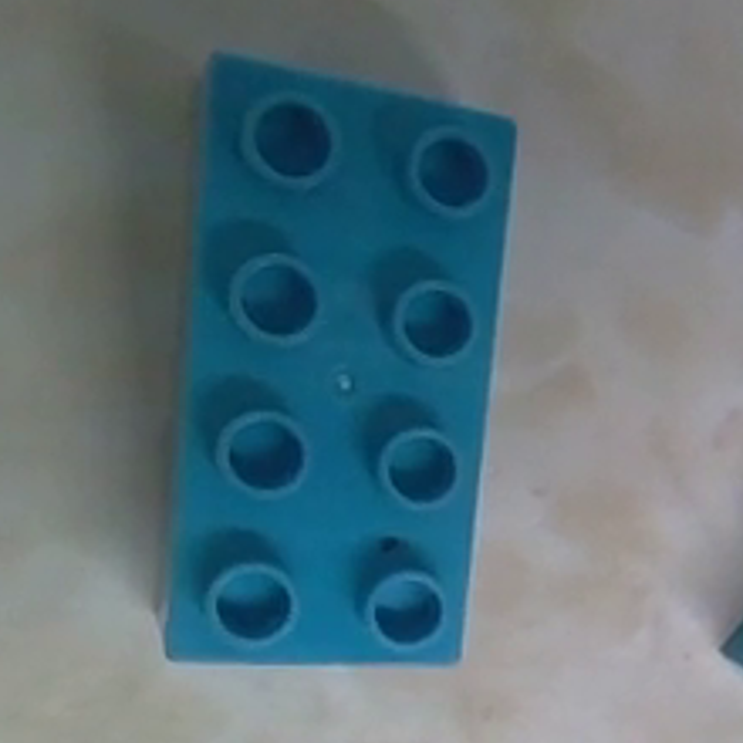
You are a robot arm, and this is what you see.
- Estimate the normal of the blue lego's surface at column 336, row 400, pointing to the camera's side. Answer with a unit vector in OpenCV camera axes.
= x=0.19, y=0.06, z=-0.98
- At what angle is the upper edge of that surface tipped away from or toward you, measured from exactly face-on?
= toward by 4 degrees
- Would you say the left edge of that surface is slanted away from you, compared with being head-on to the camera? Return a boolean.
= false
